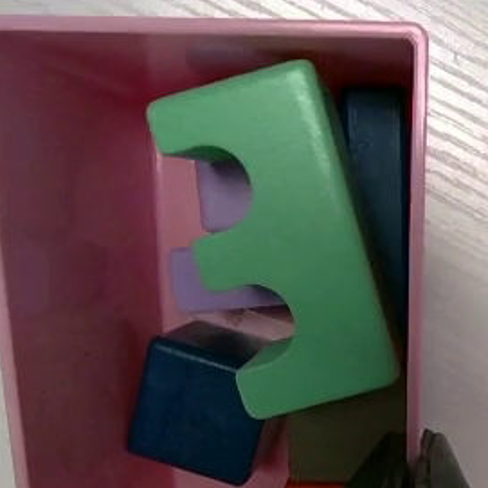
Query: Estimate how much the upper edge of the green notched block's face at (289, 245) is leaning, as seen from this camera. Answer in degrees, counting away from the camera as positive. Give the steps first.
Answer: Normal (right, down, forward): x=-0.28, y=0.10, z=-0.95
Result: -6
